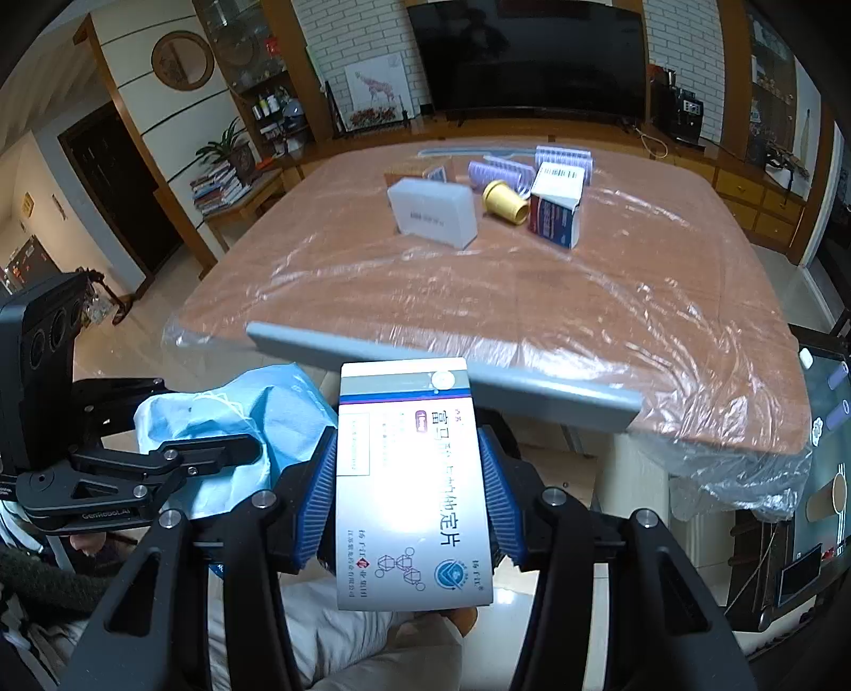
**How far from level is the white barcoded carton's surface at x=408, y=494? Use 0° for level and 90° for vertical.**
10°

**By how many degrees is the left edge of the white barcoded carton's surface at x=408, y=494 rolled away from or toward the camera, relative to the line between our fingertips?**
Away from the camera by 3°

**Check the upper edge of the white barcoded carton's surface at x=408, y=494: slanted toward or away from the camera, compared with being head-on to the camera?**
Away from the camera

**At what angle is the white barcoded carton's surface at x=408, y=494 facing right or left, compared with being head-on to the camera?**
Left by 3°

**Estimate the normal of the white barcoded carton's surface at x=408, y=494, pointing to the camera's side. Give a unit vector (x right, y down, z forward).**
(-0.02, -0.60, -0.80)

